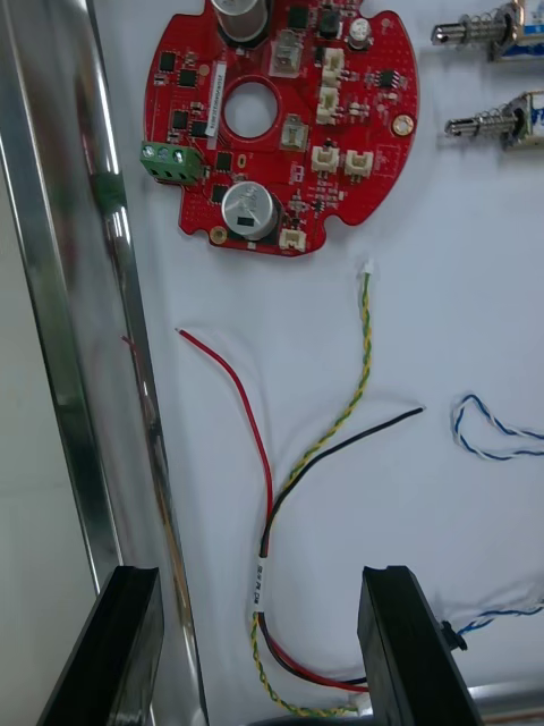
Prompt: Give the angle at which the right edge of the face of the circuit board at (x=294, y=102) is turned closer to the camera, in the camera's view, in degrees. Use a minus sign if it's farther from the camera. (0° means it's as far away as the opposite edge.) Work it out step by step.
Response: Normal (right, down, forward): [-0.13, 0.14, -0.98]
Result: 5

